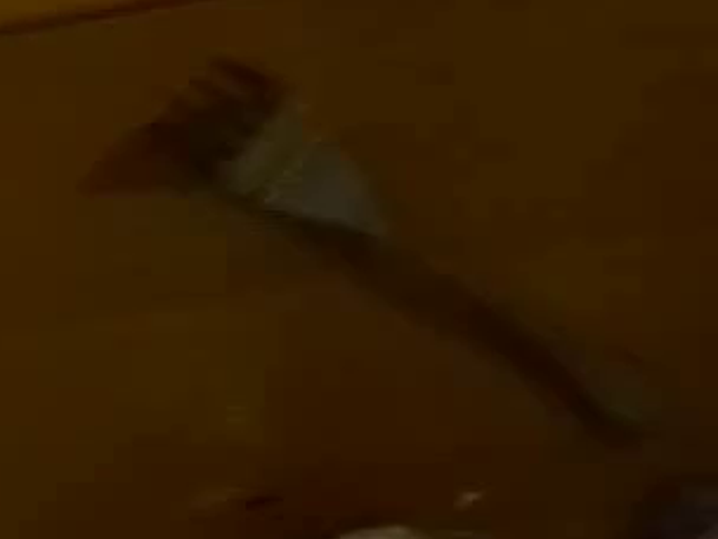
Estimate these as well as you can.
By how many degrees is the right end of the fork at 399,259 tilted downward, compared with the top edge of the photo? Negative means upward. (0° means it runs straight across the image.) 37
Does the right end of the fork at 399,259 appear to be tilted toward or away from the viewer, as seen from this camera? away from the viewer
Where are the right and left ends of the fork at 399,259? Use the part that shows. 637,436 and 180,96
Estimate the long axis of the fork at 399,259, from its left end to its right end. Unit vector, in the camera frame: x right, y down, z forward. x=0.57, y=0.50, z=0.65
